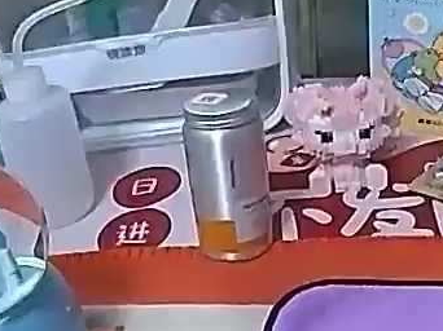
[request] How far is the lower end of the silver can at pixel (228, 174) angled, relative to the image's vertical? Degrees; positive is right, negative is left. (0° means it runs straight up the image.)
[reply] 5
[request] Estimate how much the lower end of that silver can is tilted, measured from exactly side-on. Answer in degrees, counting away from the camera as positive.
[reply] 23
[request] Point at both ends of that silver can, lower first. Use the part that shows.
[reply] (236, 260) and (221, 89)
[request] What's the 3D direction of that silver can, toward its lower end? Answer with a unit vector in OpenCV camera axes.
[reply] [0.09, 0.92, 0.38]
